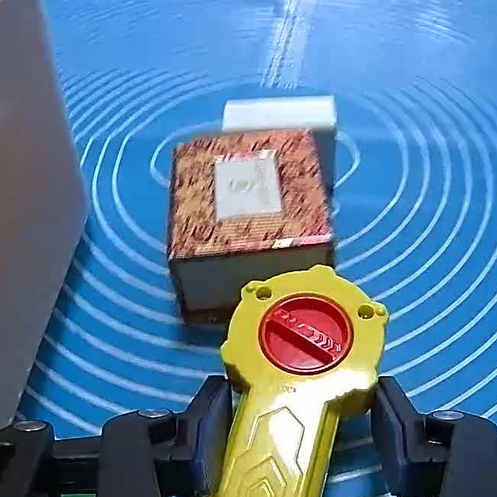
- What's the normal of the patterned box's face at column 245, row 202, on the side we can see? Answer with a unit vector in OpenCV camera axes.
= x=-0.11, y=-0.64, z=-0.76
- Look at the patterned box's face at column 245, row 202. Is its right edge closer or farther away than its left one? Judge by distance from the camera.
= closer
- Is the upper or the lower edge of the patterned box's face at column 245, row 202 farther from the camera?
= the upper edge
